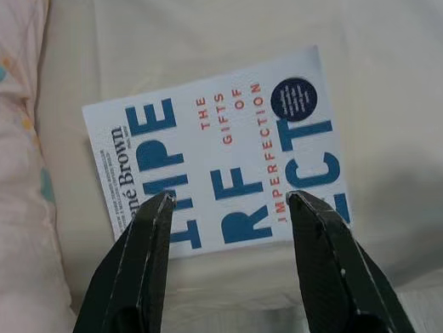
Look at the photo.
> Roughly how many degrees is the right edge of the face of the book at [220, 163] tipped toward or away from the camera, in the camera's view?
6° toward
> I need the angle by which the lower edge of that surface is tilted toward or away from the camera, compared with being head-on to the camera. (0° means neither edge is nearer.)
1° away
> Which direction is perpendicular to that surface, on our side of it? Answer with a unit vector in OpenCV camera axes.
x=-0.10, y=0.03, z=-1.00
